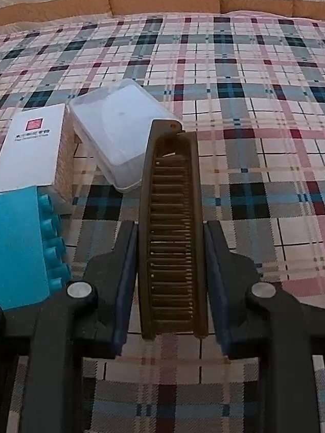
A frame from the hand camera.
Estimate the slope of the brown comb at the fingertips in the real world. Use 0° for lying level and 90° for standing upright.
8 deg.

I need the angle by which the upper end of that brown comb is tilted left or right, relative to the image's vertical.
0 deg.

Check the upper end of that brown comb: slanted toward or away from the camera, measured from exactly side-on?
Away.

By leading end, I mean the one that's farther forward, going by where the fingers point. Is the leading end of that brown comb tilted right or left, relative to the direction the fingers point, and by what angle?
0 deg.

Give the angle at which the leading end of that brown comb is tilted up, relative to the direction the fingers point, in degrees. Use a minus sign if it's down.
37

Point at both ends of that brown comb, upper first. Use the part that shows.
(172, 119) and (172, 339)

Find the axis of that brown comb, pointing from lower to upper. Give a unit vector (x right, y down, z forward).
x=0.02, y=-0.90, z=0.44

